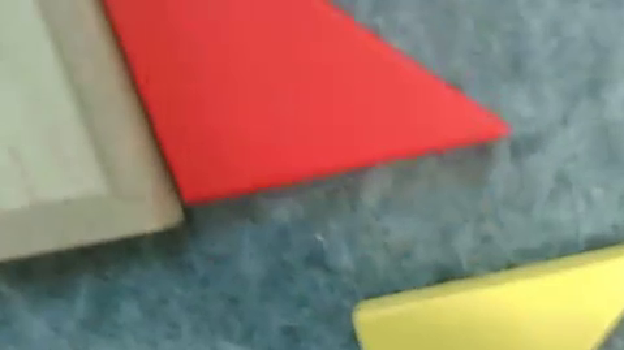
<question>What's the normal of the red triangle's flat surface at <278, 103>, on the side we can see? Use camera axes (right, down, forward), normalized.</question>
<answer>(-0.28, 0.14, -0.95)</answer>
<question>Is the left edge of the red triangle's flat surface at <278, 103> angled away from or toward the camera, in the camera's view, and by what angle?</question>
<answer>Away by 19 degrees</answer>
